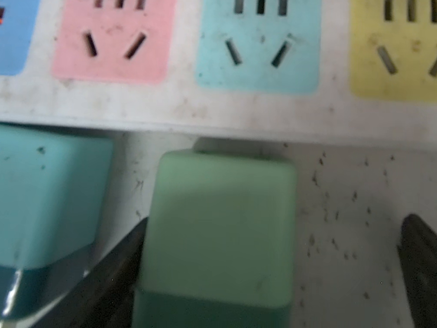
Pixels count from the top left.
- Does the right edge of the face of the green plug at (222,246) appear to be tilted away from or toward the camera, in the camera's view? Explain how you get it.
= Normal (right, down, forward): x=-0.25, y=0.05, z=-0.97
Result: toward
